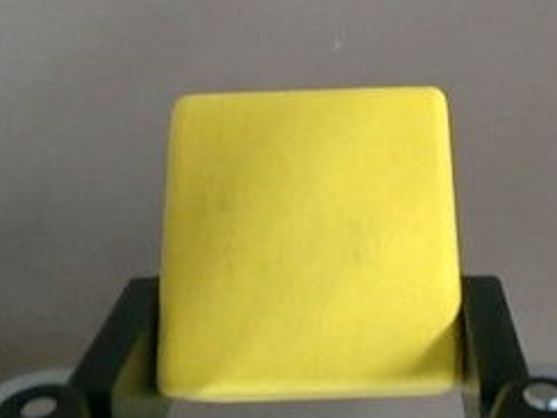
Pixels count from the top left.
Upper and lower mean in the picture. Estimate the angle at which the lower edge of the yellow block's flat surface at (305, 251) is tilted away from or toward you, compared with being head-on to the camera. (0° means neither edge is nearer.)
3 degrees toward me
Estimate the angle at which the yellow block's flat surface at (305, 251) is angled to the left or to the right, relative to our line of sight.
5 degrees to the left
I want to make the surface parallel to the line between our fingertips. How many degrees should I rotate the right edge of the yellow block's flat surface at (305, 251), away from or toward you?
Turn it 1 degree away from me
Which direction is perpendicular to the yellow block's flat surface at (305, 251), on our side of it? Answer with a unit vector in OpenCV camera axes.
[-0.11, -0.10, -0.99]
